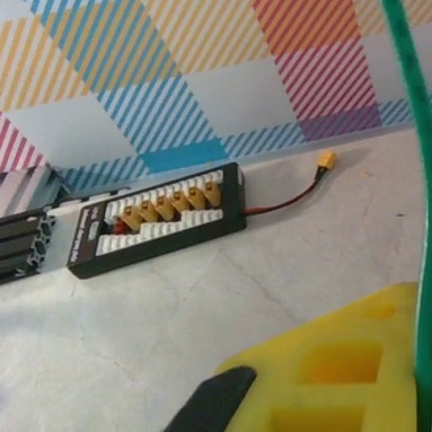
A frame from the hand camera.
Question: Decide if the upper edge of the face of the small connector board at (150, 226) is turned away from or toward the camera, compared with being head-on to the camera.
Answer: Away.

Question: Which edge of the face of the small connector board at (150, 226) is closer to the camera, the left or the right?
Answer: Right.

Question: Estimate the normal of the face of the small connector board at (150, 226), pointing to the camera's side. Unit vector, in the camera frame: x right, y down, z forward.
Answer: (-0.38, -0.60, -0.71)

